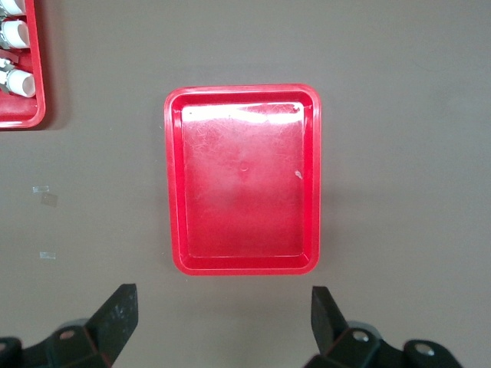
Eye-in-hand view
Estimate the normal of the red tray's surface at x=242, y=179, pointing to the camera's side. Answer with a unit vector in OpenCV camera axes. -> (-0.05, 0.13, -0.99)
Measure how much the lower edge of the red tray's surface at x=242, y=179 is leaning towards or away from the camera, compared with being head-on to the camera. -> away from the camera by 7 deg
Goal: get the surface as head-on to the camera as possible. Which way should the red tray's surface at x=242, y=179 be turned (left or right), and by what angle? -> turn it right by 3 deg
